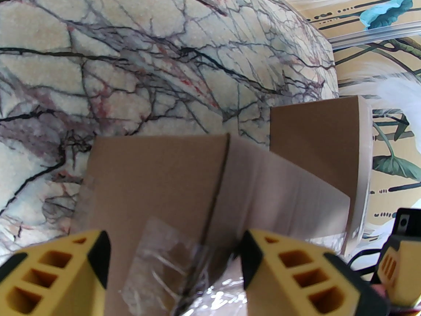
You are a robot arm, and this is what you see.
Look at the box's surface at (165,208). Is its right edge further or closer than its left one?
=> Closer
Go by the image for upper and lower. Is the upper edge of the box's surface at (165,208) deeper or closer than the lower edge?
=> Deeper
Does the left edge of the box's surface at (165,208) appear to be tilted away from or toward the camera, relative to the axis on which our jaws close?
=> Away from the camera
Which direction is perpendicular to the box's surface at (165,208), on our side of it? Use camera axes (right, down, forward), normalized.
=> (-0.66, -0.29, -0.70)
